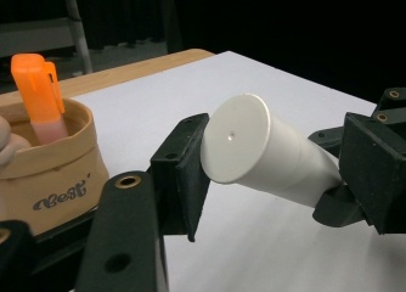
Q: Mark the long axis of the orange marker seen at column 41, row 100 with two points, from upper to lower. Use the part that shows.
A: column 28, row 54 and column 53, row 142
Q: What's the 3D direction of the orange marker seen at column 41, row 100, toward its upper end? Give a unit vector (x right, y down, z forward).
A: (0.08, -0.82, -0.57)
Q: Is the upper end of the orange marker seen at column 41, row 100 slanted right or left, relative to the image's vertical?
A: left
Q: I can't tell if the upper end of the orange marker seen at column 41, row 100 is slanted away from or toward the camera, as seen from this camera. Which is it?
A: toward
